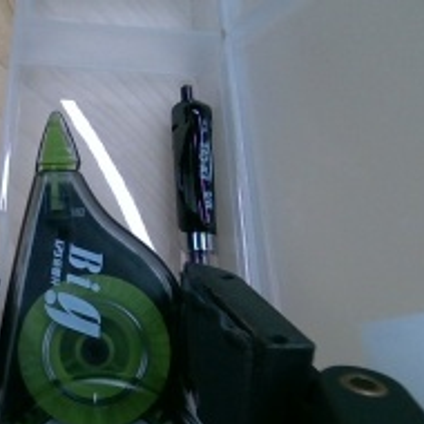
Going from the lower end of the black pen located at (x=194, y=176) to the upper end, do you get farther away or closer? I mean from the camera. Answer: farther away
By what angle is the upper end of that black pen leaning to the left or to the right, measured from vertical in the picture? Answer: 3° left
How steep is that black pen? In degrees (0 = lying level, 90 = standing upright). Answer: 11°
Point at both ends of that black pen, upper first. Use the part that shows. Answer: (x=189, y=85) and (x=199, y=262)
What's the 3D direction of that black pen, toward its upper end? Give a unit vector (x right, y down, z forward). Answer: x=-0.07, y=-0.96, z=0.27
